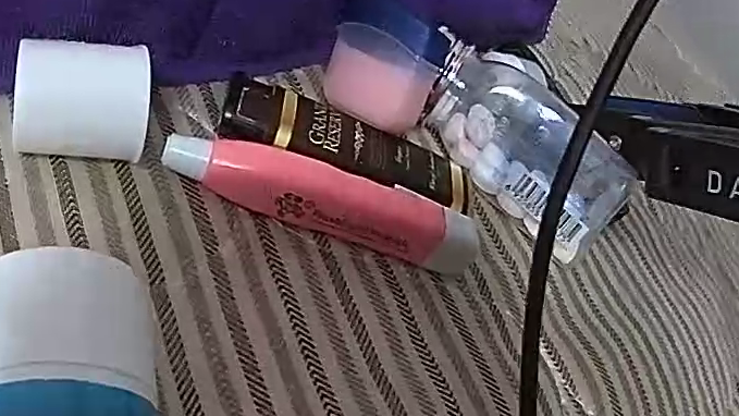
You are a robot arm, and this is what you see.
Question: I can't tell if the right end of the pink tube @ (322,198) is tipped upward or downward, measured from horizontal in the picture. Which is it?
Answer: Downward.

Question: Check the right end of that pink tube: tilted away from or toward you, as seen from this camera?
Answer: Away from me.

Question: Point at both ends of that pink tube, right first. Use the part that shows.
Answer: (475,256) and (165,146)

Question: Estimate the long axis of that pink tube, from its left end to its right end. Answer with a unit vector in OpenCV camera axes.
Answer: (0.89, 0.31, 0.32)

